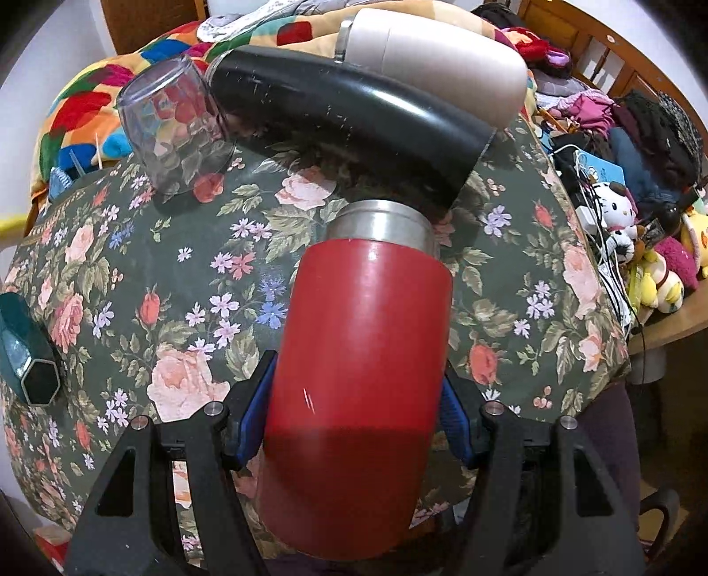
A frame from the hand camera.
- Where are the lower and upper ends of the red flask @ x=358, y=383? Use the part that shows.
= x=320, y=557 and x=389, y=201
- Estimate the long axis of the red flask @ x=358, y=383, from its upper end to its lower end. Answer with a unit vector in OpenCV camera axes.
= (-0.19, 0.94, -0.27)
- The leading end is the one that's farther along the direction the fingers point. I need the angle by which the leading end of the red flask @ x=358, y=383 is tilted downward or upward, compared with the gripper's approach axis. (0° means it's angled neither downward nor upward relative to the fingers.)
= up by 58°
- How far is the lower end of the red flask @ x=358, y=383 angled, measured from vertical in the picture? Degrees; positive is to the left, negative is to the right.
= 11
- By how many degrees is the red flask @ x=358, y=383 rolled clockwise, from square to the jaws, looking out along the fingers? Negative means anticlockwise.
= 12
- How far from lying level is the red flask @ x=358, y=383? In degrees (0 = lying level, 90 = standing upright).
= 2°
